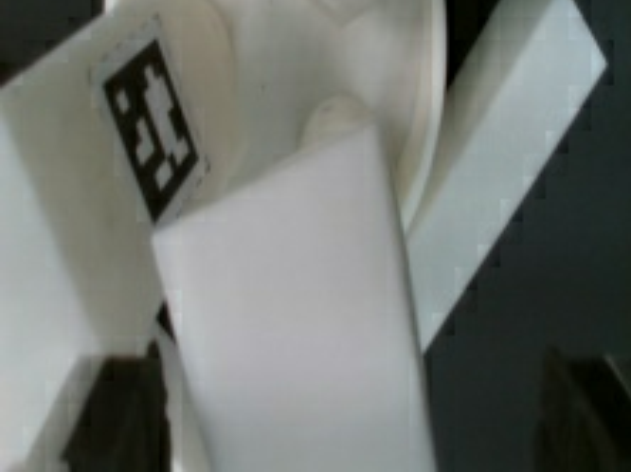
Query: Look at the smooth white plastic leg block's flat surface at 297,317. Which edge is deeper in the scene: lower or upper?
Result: the lower edge
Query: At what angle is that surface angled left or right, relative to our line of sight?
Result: 5 degrees left
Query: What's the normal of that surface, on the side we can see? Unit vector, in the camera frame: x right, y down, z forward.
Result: [-0.04, 0.40, -0.92]
